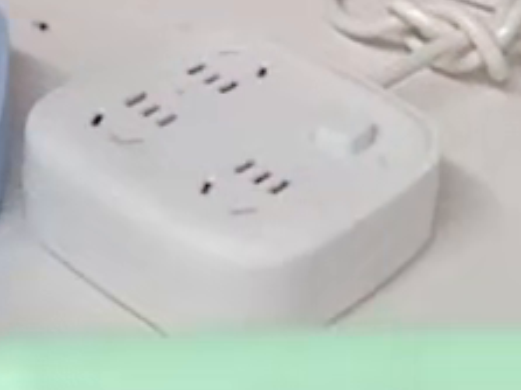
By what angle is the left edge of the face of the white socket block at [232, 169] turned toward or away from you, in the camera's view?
Toward by 7°
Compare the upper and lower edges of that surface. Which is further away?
Upper
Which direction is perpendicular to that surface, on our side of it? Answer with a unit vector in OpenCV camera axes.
(0.08, -0.82, -0.56)
